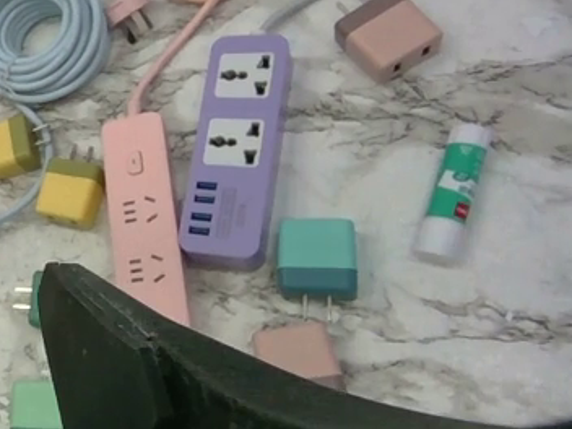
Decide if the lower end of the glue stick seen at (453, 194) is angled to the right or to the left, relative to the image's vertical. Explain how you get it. Ends: lower (433, 262); upper (472, 124)
Result: To the left
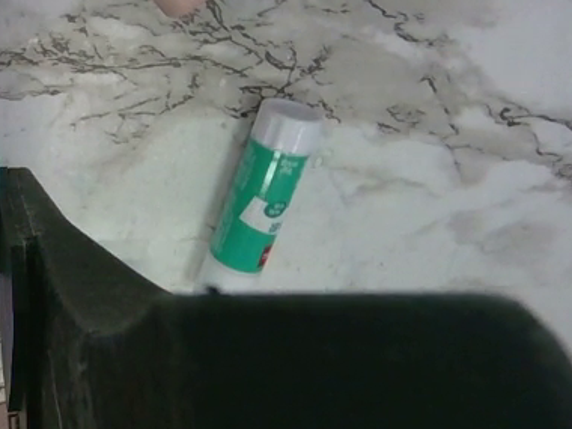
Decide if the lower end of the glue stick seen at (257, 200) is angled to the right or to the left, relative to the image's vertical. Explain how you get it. Ends: lower (219, 296); upper (296, 103)
Result: To the left
